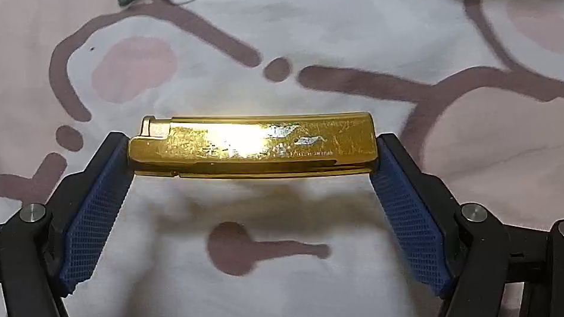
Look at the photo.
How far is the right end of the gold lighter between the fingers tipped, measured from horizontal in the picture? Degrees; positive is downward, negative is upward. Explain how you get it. Ends: right x=376, y=142; left x=127, y=145
Result: -1
